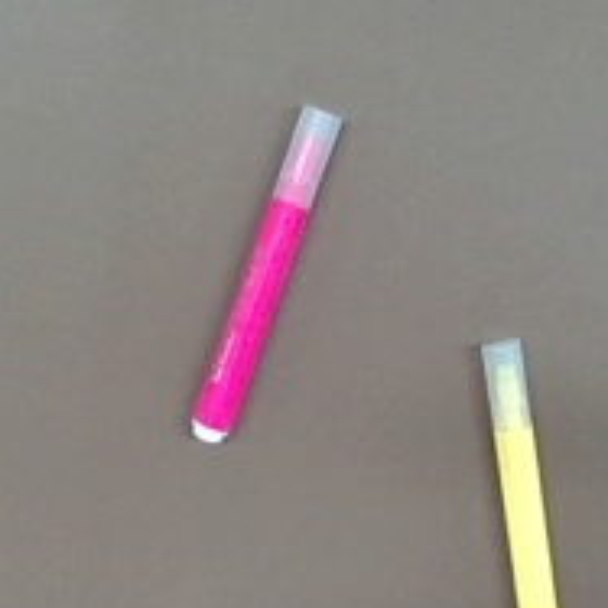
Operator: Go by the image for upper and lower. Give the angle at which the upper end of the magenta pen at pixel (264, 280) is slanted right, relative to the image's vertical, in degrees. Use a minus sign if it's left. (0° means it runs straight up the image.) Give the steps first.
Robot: Ends: upper (324, 110); lower (207, 441)
Result: 19
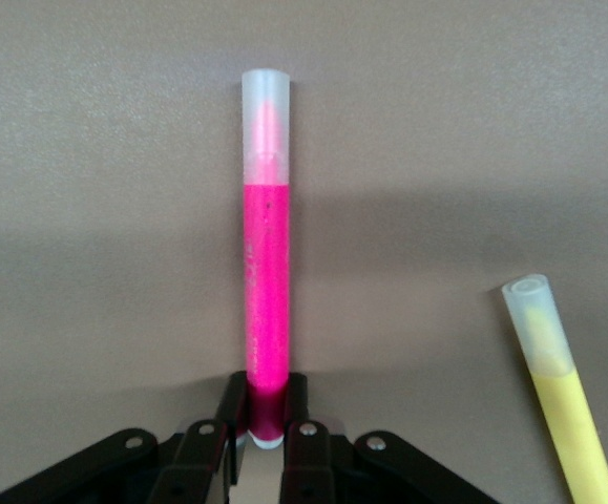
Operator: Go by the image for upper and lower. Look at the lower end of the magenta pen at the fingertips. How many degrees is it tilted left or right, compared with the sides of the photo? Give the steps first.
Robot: Ends: lower (270, 447); upper (264, 69)
Result: right by 1 degree
